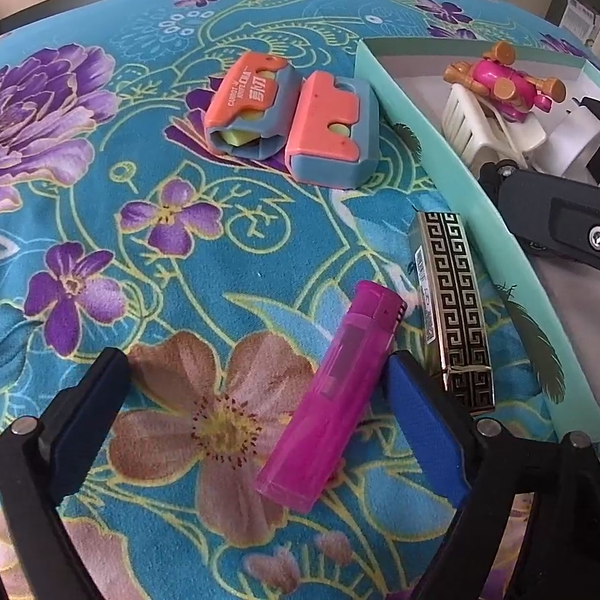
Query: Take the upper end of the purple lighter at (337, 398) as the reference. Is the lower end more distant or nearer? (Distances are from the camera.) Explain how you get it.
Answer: Ends: lower (278, 503); upper (387, 288)
Axis, upper to lower (right, down, forward): x=-0.45, y=0.84, z=-0.32
Result: nearer
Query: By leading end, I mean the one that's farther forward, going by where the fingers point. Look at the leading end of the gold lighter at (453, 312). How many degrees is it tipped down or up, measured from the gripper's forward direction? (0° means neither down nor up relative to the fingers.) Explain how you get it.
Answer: Ends: upper (431, 209); lower (464, 417)
Axis, lower to upper (right, down, forward): x=0.01, y=-0.92, z=0.40
Fingers: x=-0.13, y=-0.39, z=0.91
Result: up by 44 degrees
